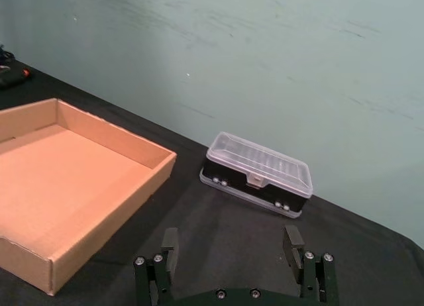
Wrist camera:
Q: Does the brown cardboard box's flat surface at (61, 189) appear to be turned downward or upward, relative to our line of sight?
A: up
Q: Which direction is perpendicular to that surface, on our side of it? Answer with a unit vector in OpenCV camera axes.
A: [0.31, -0.84, -0.45]
